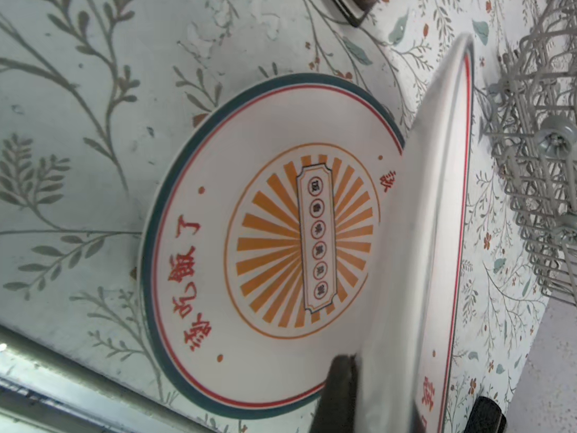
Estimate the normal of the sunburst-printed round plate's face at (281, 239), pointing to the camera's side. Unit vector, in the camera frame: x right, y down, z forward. [0.53, 0.24, -0.81]
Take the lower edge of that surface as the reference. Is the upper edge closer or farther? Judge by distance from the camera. Closer
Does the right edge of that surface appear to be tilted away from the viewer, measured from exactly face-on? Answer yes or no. Yes
